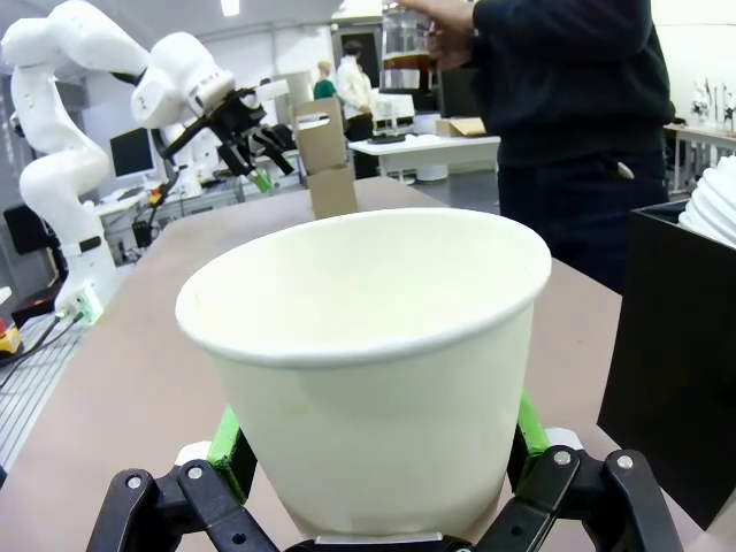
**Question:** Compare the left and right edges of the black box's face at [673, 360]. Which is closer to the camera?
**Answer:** Right

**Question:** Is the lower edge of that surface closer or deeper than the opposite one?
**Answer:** Deeper

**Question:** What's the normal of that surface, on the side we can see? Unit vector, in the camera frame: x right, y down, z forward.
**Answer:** [-0.95, 0.22, -0.21]

